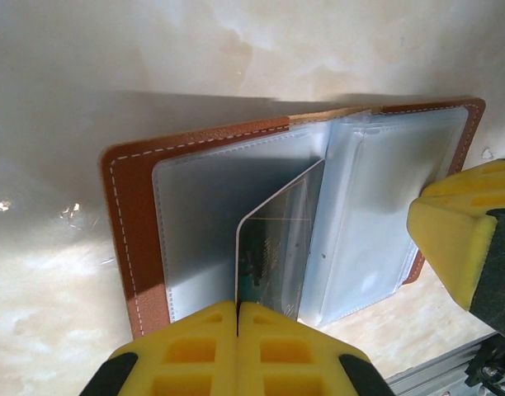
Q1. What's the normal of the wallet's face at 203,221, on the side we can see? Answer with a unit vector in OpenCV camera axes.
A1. [0.41, 0.43, -0.81]

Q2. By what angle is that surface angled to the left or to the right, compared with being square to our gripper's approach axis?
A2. 22 deg right

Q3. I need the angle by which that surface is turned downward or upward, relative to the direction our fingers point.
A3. 2 deg down

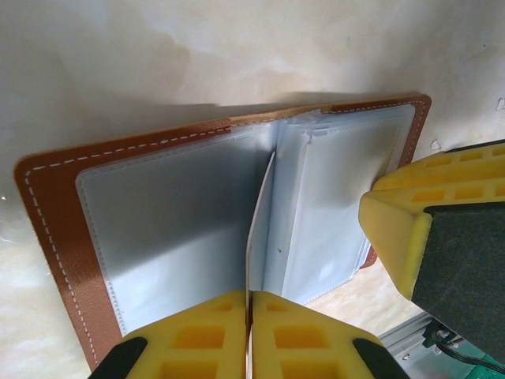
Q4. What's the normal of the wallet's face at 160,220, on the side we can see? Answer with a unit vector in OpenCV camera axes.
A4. [0.48, 0.47, -0.74]

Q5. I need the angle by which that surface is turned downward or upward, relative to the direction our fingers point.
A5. 6 deg down

